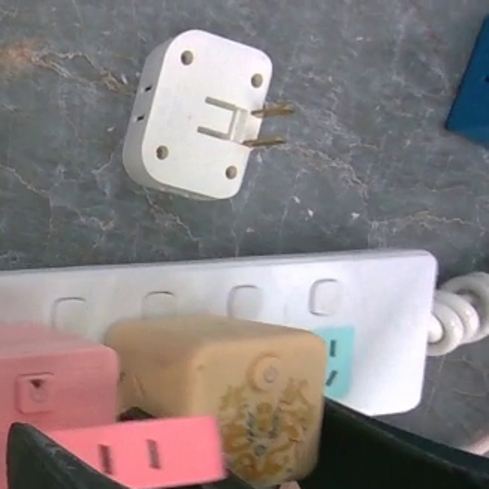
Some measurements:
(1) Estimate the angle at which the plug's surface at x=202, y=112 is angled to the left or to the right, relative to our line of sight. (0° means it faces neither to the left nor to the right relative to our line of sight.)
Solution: right by 37°
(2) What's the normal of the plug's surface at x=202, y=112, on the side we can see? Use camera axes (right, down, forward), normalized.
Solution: x=0.65, y=0.04, z=-0.76
